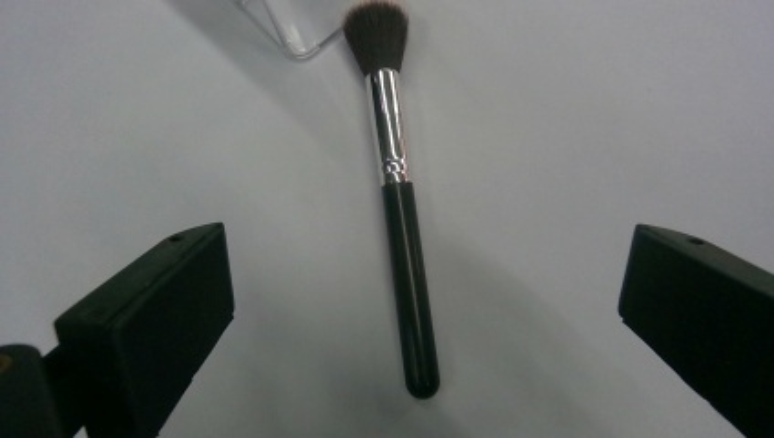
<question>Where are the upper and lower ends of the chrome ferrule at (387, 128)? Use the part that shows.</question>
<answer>(381, 69) and (393, 182)</answer>
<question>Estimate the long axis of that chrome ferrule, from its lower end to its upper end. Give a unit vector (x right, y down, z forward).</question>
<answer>[-0.10, -0.98, 0.19]</answer>
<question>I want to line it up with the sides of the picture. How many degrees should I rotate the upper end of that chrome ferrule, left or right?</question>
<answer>turn it right by 6°</answer>
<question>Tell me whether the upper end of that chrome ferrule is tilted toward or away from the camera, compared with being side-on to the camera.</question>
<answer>away</answer>
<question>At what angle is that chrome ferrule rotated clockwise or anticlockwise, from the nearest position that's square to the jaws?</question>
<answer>anticlockwise by 7°</answer>
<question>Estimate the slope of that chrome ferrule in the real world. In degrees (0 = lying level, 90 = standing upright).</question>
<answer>2°</answer>
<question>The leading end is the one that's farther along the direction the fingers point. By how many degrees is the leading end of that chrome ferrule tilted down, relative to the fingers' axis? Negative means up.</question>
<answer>-61</answer>
